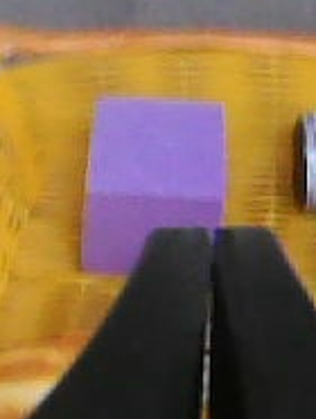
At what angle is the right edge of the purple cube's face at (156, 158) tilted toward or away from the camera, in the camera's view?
4 degrees away
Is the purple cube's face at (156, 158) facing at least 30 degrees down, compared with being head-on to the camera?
No
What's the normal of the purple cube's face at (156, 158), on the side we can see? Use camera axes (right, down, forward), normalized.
(0.05, -0.67, -0.74)
